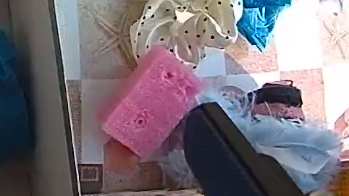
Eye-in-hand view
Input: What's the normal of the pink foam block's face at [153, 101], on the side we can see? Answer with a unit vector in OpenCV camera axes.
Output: x=0.36, y=0.29, z=-0.89
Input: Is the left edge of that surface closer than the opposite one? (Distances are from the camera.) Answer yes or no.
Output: yes
